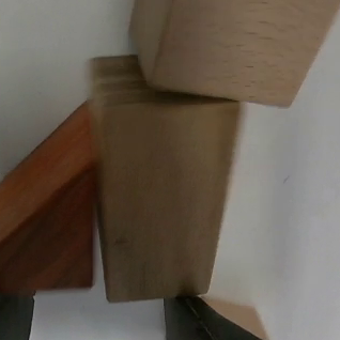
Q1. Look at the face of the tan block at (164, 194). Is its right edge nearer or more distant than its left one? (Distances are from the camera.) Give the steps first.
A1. Normal (right, down, forward): [0.21, 0.54, -0.82]
Result: More distant

